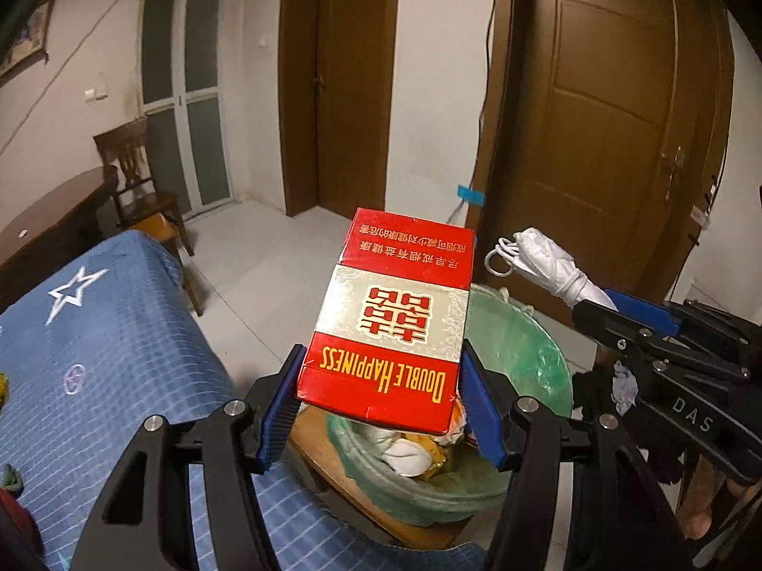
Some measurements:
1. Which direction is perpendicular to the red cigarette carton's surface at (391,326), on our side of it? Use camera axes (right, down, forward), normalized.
x=0.00, y=-0.47, z=-0.89
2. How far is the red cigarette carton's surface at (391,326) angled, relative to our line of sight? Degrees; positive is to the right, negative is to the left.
2
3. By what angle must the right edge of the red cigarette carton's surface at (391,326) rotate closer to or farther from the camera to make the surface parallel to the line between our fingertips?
turn it 1 degree farther from the camera
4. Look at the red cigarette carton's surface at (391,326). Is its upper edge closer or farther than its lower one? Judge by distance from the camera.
farther
